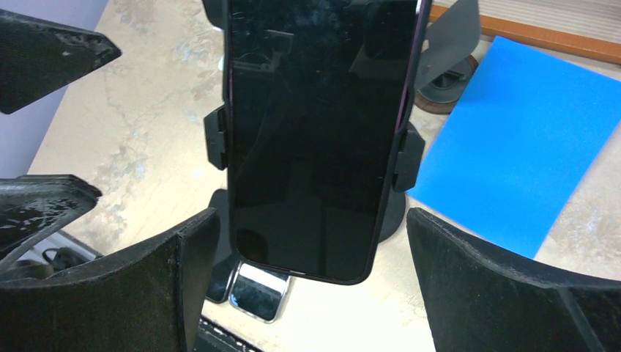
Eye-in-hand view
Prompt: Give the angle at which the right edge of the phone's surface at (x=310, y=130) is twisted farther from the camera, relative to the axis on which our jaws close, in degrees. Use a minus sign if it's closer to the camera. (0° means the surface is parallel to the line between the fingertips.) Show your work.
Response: Normal (right, down, forward): [-0.18, 0.41, -0.89]
Line between the fingertips: [1.00, 0.00, -0.02]
Result: -10

